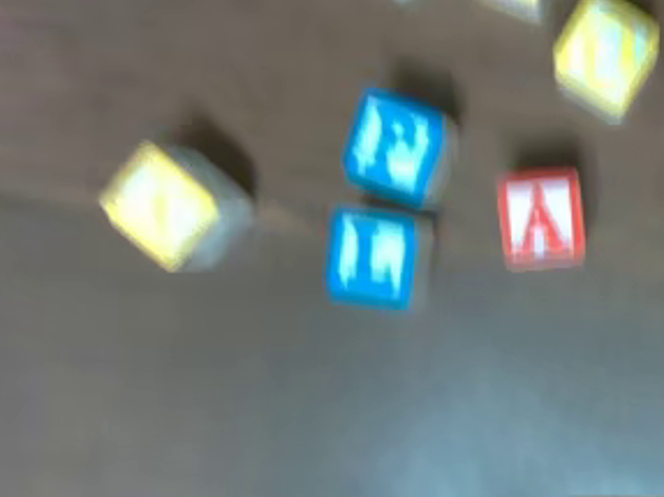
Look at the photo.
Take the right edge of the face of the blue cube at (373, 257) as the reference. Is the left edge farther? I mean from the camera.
Yep.
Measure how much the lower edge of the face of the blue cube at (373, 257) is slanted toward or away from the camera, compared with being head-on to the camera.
6 deg away.
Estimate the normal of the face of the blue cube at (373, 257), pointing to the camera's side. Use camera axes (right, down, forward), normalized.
x=-0.33, y=0.09, z=-0.94
